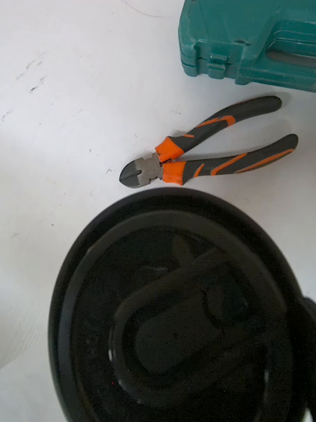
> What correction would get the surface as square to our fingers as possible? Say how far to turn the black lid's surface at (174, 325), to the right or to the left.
turn it 13 degrees right
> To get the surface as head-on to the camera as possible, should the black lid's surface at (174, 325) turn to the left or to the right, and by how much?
turn it 4 degrees right
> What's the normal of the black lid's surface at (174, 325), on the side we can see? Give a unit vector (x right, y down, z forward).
x=-0.10, y=-0.10, z=-0.99
